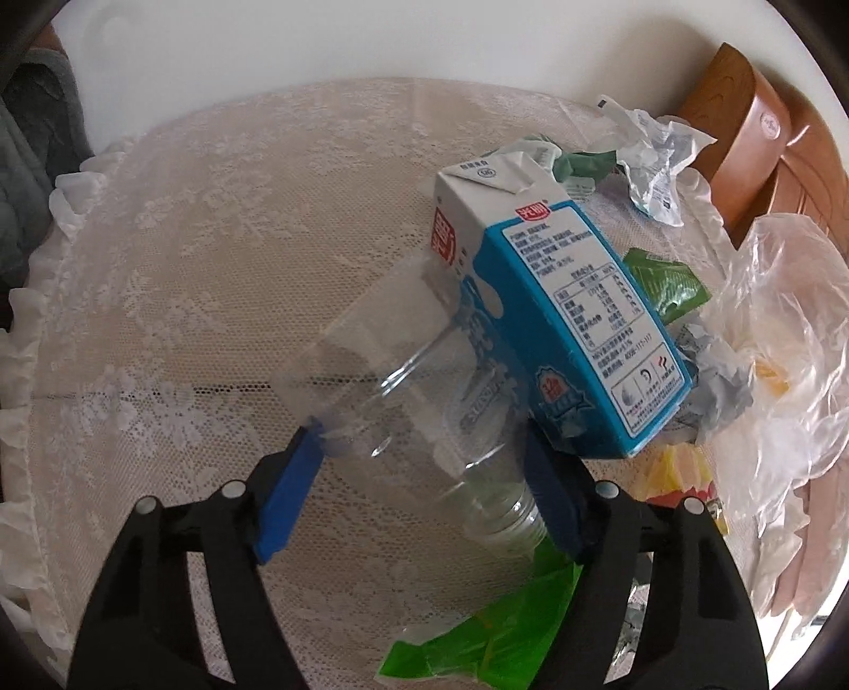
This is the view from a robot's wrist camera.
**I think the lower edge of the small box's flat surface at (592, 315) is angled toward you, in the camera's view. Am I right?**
yes

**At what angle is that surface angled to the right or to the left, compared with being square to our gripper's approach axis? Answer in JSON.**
{"direction": "left", "degrees": 9}

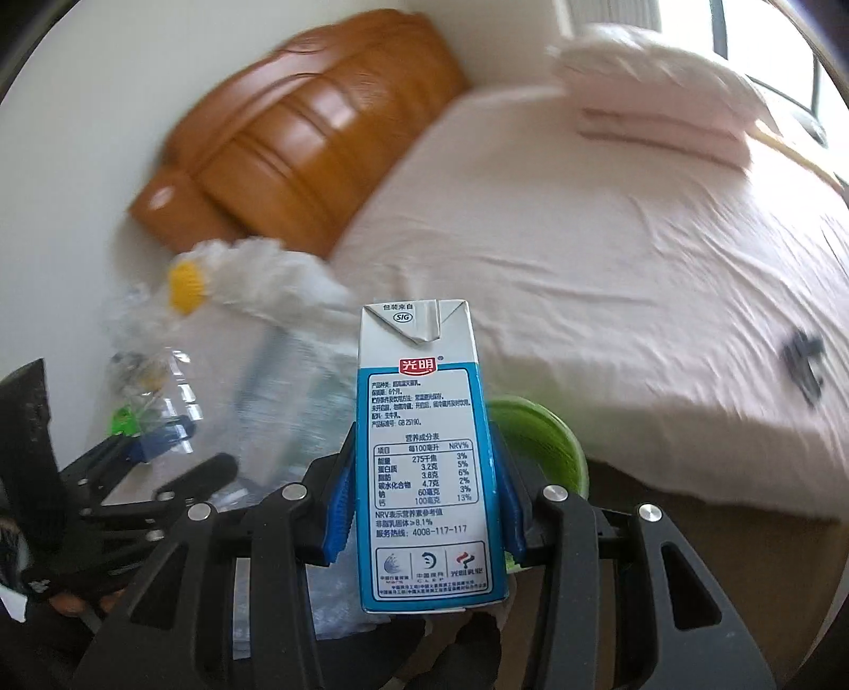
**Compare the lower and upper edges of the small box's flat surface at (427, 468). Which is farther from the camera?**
the upper edge

